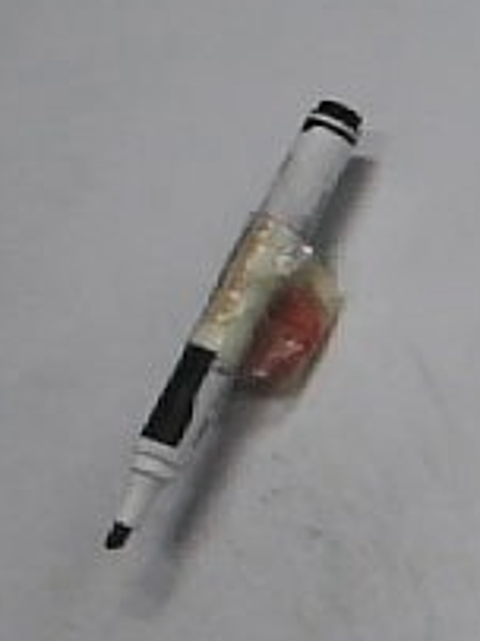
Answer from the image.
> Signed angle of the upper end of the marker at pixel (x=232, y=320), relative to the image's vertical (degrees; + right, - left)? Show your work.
Ends: upper (x=344, y=105); lower (x=112, y=549)
Result: 28
